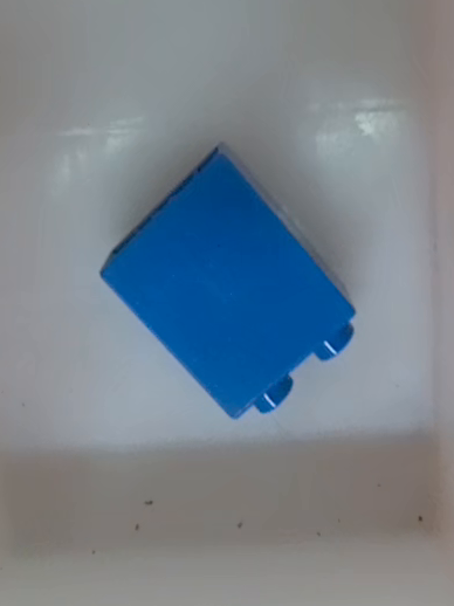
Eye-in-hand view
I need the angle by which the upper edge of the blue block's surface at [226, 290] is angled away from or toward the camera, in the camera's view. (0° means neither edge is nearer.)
14 deg toward

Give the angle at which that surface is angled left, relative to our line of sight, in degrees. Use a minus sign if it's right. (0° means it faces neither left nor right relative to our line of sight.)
0

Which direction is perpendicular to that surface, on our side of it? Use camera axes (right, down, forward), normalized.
[0.00, 0.26, -0.96]

